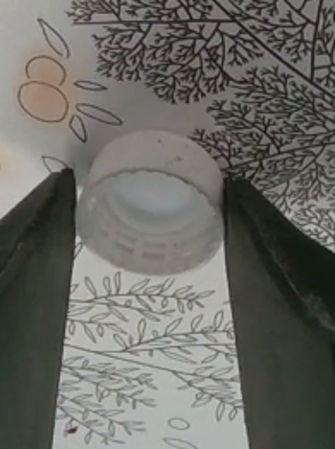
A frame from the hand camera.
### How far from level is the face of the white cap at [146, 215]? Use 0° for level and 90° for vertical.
10°

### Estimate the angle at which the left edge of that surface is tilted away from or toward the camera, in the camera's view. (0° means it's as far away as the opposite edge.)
3° away from the camera

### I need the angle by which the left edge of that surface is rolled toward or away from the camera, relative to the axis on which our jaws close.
2° away from the camera

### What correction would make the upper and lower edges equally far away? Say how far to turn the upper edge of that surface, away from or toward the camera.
turn it 33° away from the camera

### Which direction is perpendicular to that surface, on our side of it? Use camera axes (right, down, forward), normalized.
x=-0.02, y=0.56, z=-0.83

